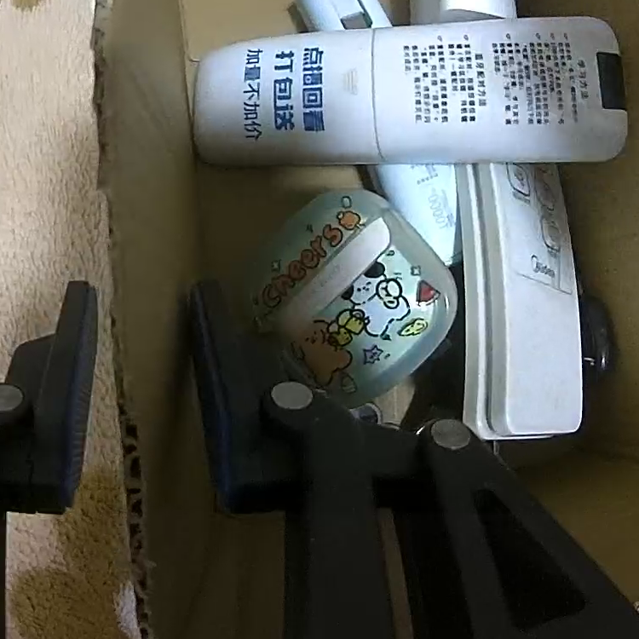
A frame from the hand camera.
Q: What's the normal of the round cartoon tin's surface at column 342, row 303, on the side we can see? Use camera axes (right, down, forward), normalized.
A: x=-0.19, y=0.12, z=-0.97
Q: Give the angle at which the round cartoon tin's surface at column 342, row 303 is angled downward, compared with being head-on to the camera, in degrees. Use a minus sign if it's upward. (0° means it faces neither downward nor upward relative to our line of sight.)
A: 5
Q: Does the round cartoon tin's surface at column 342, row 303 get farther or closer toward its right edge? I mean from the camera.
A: Closer.
